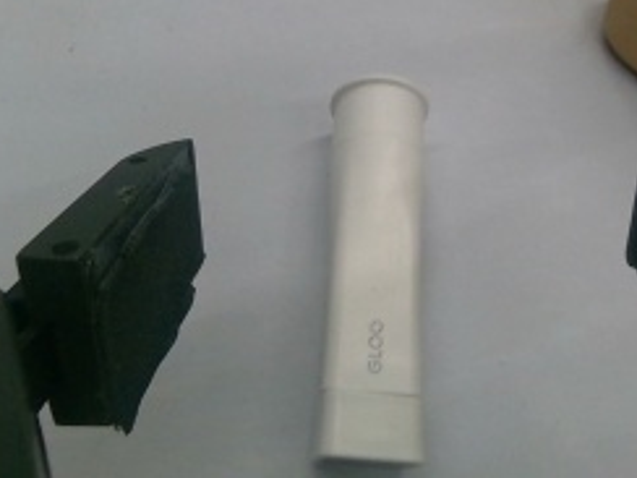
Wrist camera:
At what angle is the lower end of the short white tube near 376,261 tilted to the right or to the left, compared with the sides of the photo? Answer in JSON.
{"direction": "left", "degrees": 1}
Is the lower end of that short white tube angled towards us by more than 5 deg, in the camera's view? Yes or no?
Yes.
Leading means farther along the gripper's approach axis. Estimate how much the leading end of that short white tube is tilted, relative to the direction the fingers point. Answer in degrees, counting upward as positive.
40
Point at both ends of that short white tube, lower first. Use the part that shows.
372,462 and 380,79
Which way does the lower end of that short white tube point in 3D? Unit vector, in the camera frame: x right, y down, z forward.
(-0.07, 0.91, -0.42)
